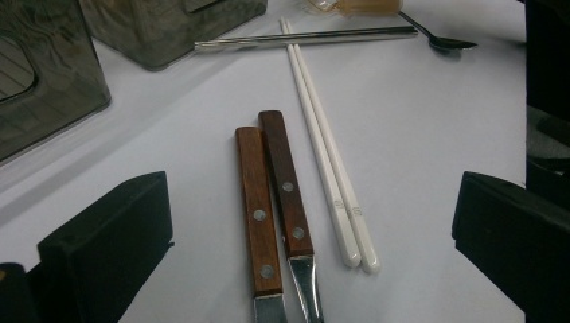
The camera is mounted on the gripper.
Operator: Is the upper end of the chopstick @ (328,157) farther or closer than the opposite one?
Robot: Farther
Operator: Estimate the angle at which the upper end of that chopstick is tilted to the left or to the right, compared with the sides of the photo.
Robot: 17° left
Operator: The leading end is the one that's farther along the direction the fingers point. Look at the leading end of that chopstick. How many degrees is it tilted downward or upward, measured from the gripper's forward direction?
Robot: 33° up
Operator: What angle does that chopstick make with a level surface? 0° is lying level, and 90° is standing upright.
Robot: 1°
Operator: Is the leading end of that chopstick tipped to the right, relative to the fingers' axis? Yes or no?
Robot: No
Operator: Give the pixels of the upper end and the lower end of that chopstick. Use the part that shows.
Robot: (292,43) and (364,275)
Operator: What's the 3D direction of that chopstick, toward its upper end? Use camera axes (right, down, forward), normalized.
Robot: [-0.15, -0.78, 0.61]
